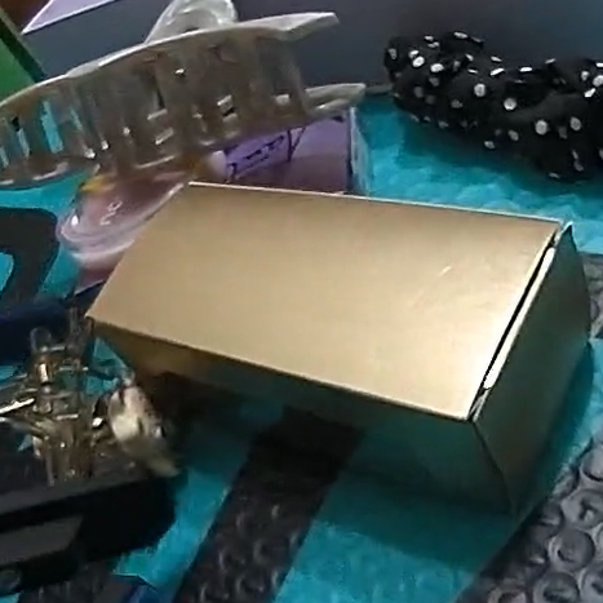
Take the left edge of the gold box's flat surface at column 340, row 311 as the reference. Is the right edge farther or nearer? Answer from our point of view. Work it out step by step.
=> Normal (right, down, forward): x=-0.43, y=-0.58, z=-0.69
Result: nearer
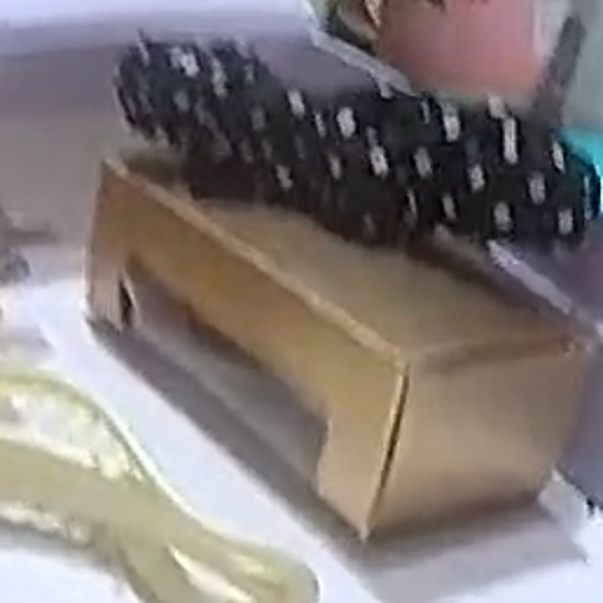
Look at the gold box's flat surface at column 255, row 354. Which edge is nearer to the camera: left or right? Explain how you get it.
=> Normal (right, down, forward): x=-0.79, y=0.10, z=-0.60
Result: right
